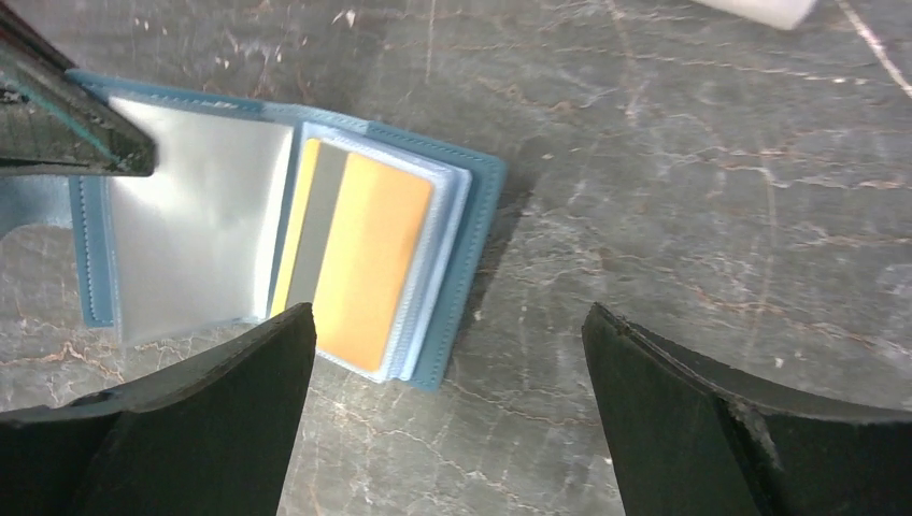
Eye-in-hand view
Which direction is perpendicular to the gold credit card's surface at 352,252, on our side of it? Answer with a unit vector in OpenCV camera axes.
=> x=-0.29, y=0.22, z=-0.93
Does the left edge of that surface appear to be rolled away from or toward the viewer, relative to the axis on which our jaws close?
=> Away from the viewer.
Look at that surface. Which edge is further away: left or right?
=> The left edge.
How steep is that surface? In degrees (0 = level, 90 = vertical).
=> 19 degrees.
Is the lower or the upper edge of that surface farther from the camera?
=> The lower edge.
